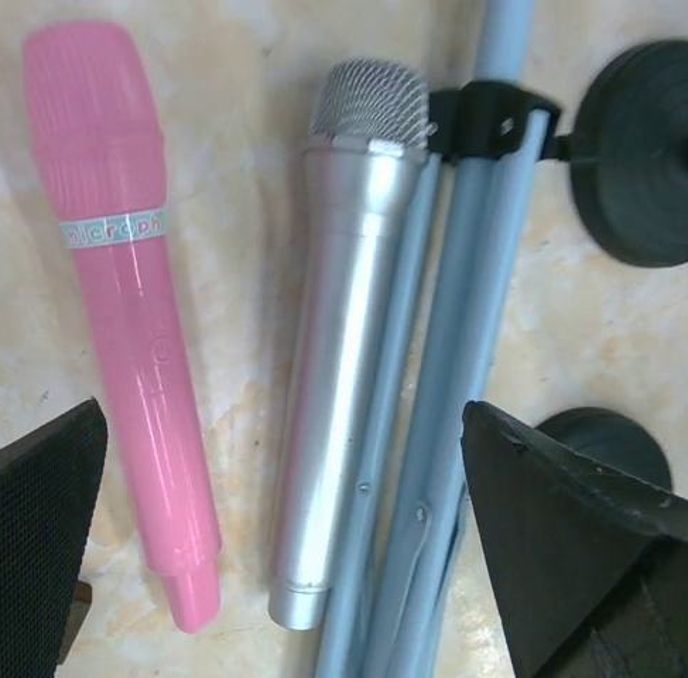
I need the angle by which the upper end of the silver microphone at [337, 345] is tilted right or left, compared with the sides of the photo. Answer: 9° right
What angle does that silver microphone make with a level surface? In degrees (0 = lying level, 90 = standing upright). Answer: 5°
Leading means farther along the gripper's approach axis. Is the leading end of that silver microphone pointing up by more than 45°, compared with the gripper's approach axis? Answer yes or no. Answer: yes
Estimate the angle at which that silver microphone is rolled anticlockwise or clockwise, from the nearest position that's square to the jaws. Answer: 10° clockwise
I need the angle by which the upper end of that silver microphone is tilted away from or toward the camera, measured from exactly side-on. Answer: 16° toward
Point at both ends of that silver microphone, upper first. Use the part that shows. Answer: [383, 61] and [291, 629]
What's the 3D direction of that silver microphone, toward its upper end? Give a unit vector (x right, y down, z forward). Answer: (0.16, -0.97, -0.21)
